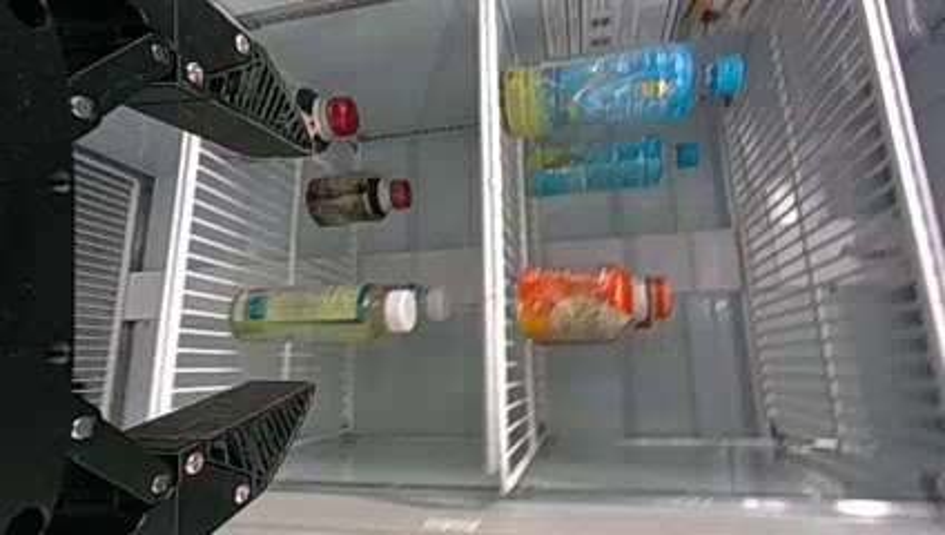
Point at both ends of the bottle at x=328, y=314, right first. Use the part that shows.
x=416, y=313 and x=230, y=316
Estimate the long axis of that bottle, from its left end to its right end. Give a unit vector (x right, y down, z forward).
x=0.98, y=-0.03, z=-0.18
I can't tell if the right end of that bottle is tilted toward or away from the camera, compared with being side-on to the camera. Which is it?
toward
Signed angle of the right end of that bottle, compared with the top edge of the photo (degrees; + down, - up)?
-1
